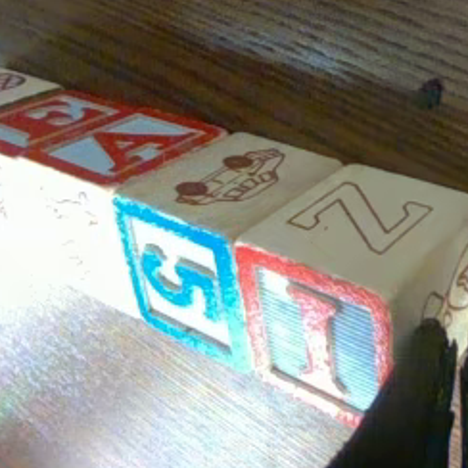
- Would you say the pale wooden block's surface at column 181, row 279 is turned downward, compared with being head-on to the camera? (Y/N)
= Y
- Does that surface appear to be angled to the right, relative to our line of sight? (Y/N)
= N
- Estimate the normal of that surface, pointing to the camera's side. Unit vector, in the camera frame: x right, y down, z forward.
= x=-0.70, y=0.45, z=-0.55
